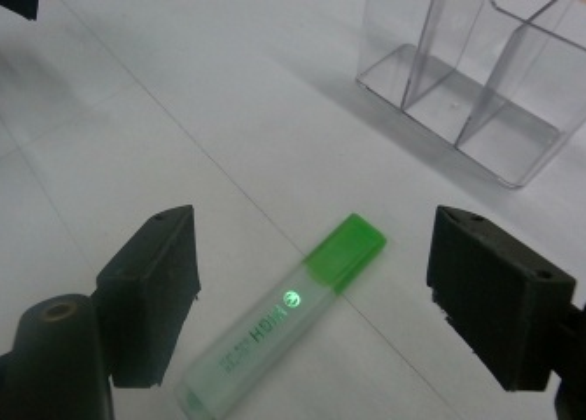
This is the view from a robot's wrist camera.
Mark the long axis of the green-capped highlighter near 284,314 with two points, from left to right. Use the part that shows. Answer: 184,412 and 372,226
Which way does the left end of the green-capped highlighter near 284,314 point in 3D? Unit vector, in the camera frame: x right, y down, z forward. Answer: x=-0.70, y=0.62, z=-0.34
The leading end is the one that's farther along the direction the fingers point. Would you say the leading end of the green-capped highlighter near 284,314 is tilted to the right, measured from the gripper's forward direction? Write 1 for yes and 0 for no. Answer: 1
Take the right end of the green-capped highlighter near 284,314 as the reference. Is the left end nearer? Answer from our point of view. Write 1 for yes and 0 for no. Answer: 1
